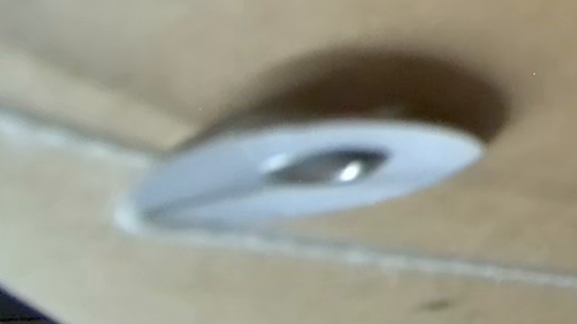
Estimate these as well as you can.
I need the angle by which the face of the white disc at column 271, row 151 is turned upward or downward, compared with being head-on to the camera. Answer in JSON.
{"direction": "down", "degrees": 65}

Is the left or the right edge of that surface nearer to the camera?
Right

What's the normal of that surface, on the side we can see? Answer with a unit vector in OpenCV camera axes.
x=-0.23, y=0.89, z=-0.40

